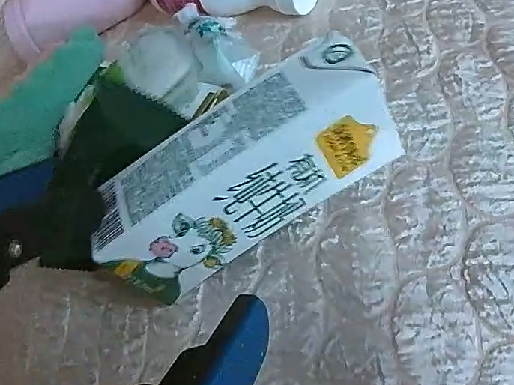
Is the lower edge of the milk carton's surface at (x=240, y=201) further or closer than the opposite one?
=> further
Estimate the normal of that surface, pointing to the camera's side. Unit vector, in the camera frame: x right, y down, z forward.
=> (0.28, 0.63, -0.72)
